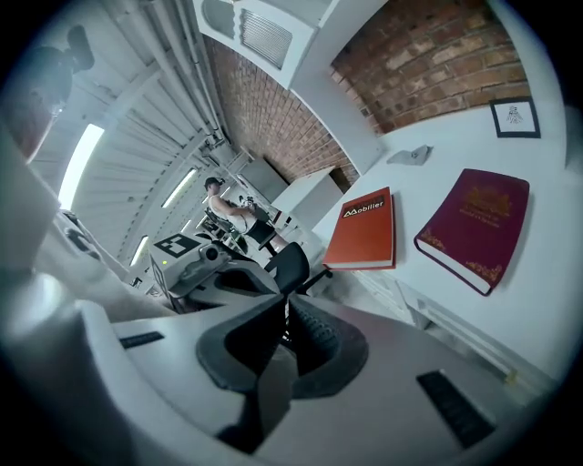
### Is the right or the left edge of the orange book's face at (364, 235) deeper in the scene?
Left

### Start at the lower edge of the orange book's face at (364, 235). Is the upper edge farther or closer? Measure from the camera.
Farther

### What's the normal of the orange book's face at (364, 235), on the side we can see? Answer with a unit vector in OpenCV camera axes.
(-0.68, -0.62, -0.38)

